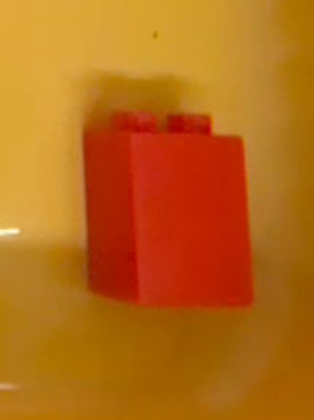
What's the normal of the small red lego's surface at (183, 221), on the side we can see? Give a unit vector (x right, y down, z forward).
x=0.66, y=0.07, z=-0.75
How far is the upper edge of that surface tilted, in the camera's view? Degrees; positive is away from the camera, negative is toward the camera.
-6
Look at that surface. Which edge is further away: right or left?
Right
